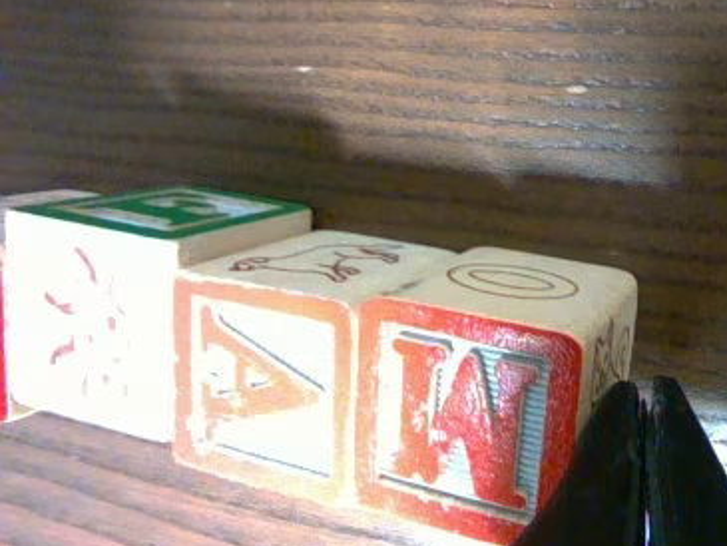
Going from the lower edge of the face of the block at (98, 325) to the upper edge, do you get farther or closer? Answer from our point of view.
Closer

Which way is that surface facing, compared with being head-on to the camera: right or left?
Left

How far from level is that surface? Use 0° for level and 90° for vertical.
4 deg

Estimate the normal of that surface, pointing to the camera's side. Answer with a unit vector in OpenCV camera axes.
(-0.55, 0.17, -0.82)

